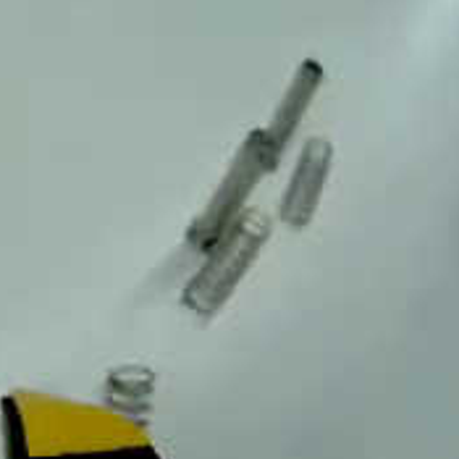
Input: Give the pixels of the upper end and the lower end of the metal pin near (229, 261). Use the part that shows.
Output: (261, 211) and (194, 309)
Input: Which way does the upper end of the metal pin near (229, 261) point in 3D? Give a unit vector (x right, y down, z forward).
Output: [0.42, -0.57, 0.71]
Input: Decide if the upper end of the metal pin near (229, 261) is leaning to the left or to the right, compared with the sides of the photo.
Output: right
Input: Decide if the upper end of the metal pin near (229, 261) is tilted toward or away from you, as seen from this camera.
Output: away
